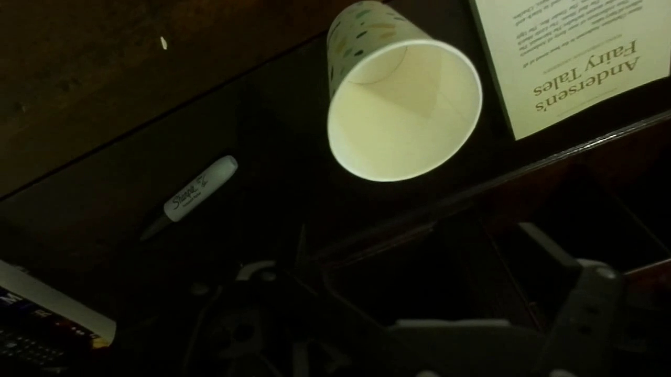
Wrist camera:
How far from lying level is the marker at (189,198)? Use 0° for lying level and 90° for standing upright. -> 1 deg.
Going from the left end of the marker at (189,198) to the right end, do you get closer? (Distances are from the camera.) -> Yes.
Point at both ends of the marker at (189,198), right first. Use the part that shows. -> (234,159) and (140,240)
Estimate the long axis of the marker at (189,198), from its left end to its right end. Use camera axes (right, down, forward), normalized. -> [0.76, -0.56, -0.34]
